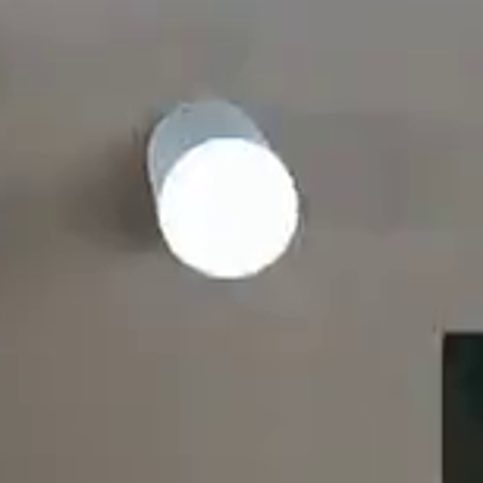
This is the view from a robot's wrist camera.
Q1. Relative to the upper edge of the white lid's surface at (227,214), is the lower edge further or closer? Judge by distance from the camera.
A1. further

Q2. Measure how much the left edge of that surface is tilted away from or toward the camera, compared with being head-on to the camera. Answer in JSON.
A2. {"direction": "none", "degrees": 0}

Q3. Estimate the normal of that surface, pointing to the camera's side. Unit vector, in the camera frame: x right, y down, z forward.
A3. [0.00, 0.26, -0.97]

